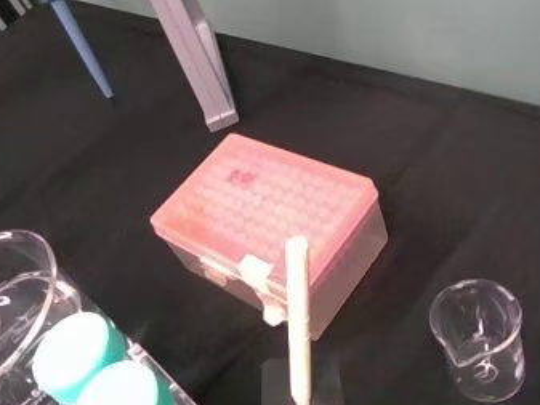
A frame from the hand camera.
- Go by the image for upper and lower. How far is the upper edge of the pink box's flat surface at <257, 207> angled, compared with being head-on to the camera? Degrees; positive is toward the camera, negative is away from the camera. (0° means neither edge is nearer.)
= -41
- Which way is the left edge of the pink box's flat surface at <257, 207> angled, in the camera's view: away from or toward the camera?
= Away.
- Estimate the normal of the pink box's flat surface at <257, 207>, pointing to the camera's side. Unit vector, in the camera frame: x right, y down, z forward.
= x=-0.33, y=-0.62, z=-0.71
